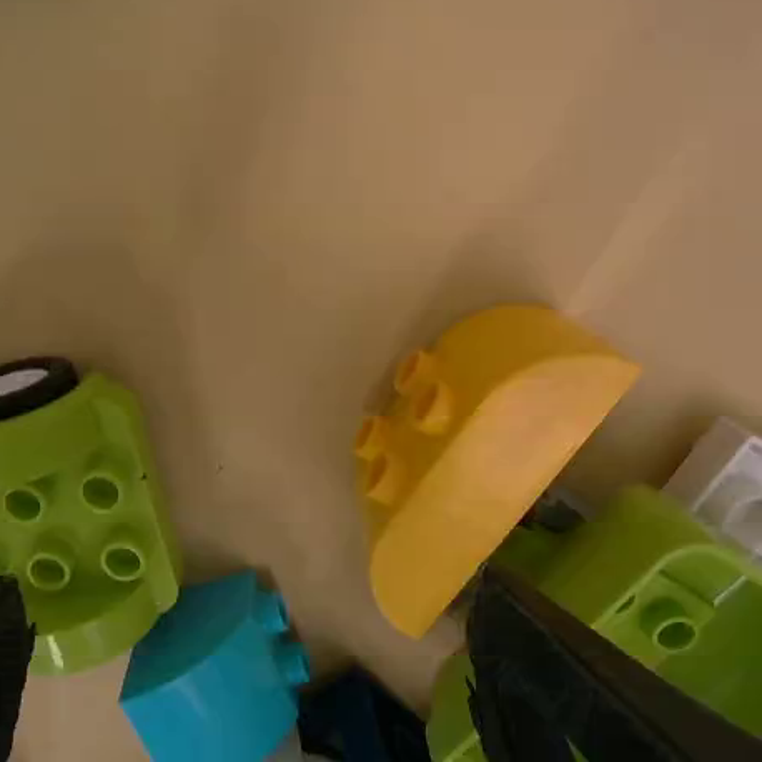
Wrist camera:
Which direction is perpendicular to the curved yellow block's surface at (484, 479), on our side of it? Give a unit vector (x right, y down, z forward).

x=0.06, y=0.28, z=-0.96

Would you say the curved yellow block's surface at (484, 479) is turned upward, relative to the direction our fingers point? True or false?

true

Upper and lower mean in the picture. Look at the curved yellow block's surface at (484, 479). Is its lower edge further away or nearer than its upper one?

further away

